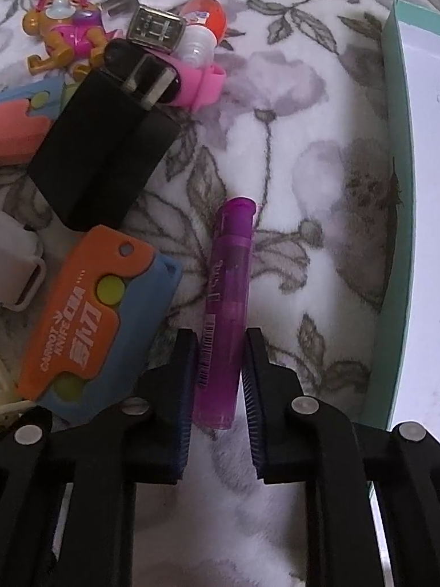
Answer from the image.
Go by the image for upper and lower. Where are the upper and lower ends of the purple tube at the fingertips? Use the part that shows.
column 236, row 197 and column 212, row 428
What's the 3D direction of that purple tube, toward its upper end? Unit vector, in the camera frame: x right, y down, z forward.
(0.10, -0.98, 0.17)
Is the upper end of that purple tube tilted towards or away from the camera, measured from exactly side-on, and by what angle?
7 degrees away from the camera
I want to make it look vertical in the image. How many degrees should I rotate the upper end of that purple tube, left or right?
Turn it 6 degrees left
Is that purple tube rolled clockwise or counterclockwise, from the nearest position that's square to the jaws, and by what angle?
7 degrees clockwise
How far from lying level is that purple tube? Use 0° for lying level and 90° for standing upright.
1 degree
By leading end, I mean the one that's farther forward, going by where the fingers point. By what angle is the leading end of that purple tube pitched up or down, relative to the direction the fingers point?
58 degrees up
